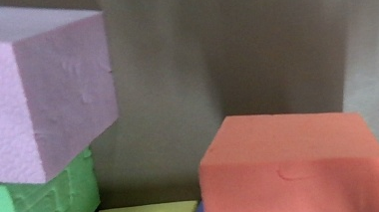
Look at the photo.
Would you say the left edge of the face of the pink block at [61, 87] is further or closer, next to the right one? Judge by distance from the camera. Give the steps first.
Normal (right, down, forward): x=0.96, y=0.05, z=-0.28
Result: Closer

